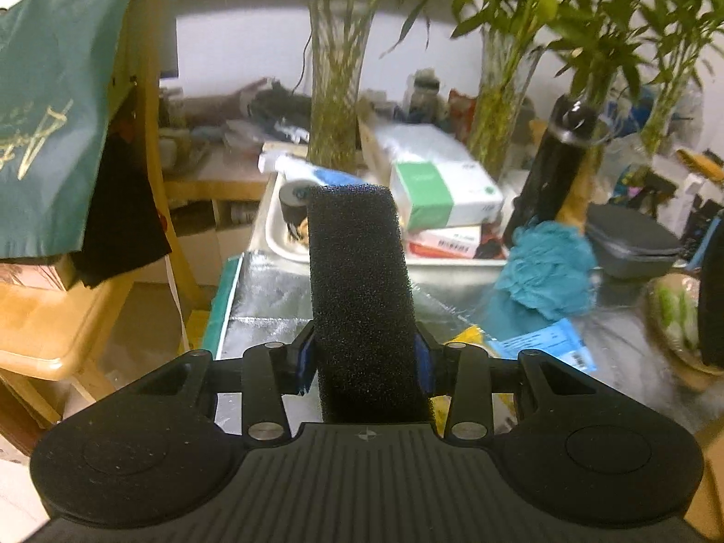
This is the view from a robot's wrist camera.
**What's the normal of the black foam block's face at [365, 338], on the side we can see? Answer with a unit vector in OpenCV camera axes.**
[0.04, -0.36, -0.93]

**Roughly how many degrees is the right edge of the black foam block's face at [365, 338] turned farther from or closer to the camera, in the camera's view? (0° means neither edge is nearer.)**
Farther by 3°.

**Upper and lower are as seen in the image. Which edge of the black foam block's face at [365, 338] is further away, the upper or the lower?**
Upper.

